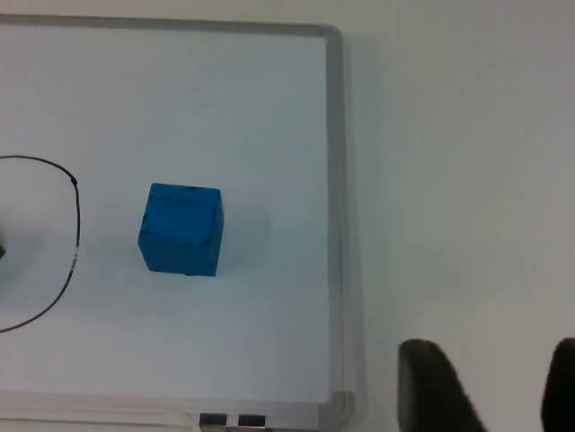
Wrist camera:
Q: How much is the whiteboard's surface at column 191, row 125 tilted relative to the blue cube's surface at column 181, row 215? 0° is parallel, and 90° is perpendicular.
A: 0 degrees
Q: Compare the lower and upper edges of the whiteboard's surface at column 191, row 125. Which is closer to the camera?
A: the lower edge
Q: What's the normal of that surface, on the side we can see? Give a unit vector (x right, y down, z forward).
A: [0.01, -0.53, -0.85]
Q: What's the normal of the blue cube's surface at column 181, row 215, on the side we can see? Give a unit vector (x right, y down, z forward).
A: [0.01, -0.53, -0.85]
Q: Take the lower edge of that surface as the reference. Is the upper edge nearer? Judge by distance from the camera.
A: no
